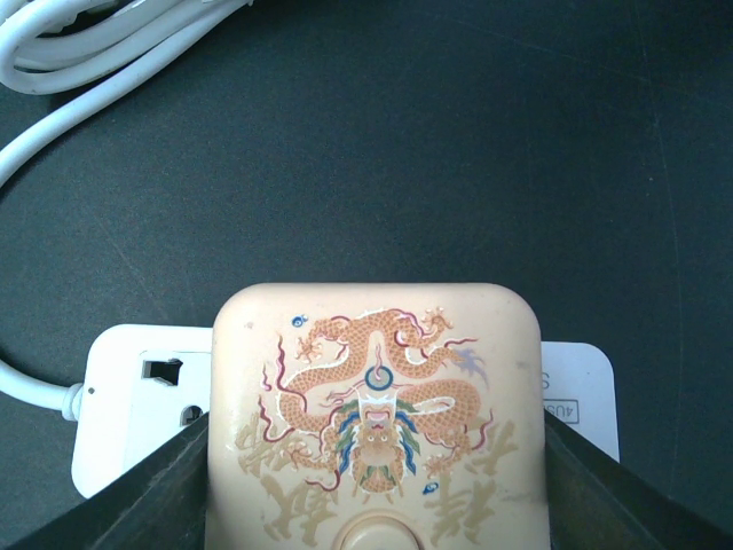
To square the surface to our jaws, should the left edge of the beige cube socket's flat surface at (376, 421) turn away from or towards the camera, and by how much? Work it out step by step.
Normal (right, down, forward): x=0.05, y=-0.17, z=-0.98
Line between the fingertips: x=1.00, y=-0.01, z=-0.01
Result: Turn it away from the camera by 4°.
